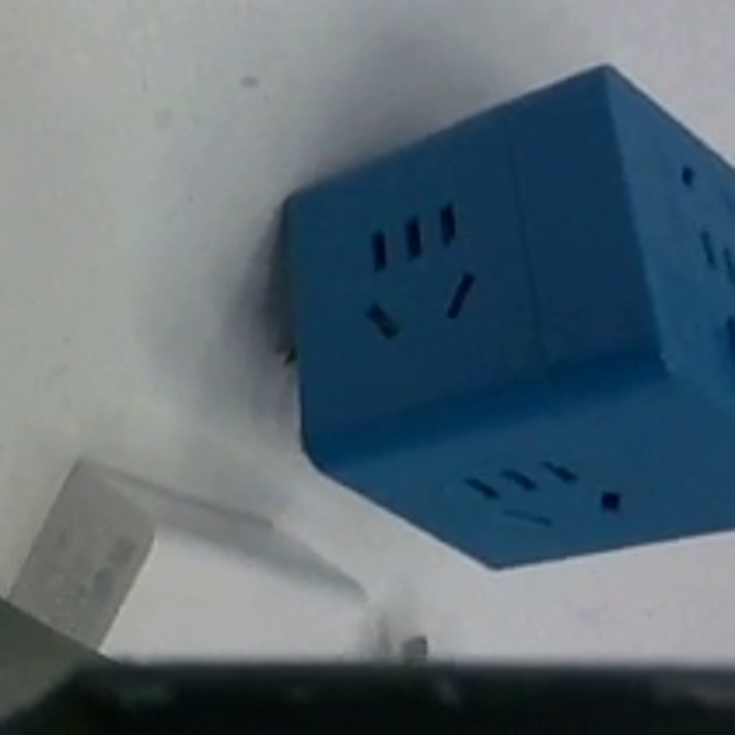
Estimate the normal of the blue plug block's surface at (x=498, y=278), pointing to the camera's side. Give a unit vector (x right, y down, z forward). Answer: (-0.54, -0.38, -0.75)
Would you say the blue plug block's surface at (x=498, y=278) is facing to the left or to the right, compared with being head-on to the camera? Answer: Left.
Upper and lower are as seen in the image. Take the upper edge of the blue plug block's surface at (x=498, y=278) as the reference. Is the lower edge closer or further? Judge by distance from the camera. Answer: Closer.
